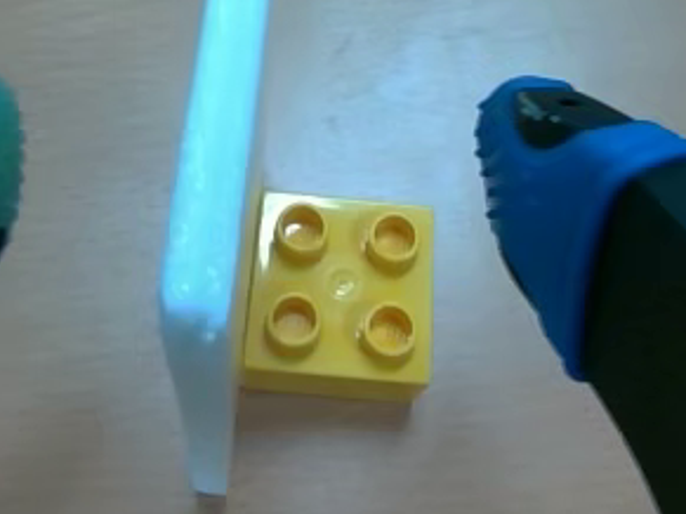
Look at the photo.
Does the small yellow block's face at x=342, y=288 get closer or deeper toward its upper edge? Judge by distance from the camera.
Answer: deeper
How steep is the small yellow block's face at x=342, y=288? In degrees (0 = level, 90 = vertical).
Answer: 4 degrees
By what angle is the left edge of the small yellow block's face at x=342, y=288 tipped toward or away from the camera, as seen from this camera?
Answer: toward the camera by 3 degrees
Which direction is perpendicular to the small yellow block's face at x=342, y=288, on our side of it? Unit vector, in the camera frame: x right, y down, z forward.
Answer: (0.05, -0.24, -0.97)
